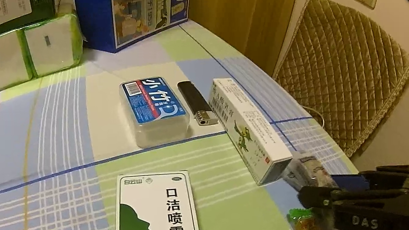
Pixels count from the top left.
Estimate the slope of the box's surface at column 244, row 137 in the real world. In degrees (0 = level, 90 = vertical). 89°
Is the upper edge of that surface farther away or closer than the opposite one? Closer
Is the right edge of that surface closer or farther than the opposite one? Closer
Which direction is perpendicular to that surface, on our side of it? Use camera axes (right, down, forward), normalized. [-0.90, 0.14, -0.41]
